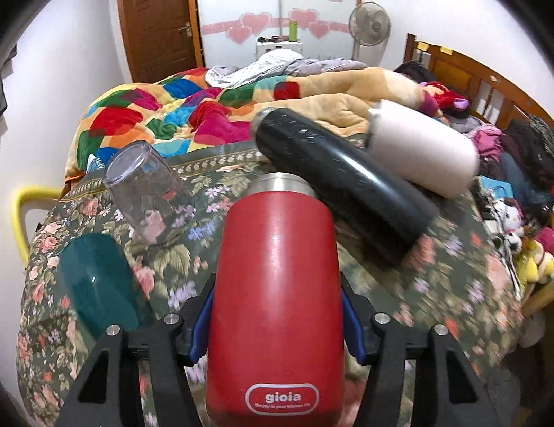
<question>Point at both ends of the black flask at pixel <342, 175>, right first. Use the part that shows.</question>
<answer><418, 242> and <258, 118></answer>
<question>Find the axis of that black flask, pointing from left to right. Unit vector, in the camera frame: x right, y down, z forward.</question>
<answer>[0.61, 0.63, -0.48]</answer>
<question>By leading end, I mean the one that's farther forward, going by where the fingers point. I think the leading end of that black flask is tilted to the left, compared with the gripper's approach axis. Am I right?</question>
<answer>yes</answer>
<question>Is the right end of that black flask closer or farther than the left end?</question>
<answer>closer</answer>
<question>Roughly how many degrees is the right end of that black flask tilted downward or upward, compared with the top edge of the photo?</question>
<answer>38° down</answer>
